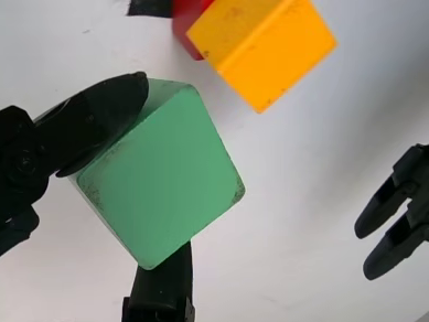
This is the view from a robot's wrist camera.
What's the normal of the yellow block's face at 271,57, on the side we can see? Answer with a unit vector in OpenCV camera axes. (0.35, 0.62, -0.70)
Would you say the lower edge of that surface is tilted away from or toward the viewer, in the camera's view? away
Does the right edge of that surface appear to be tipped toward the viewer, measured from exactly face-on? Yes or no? no
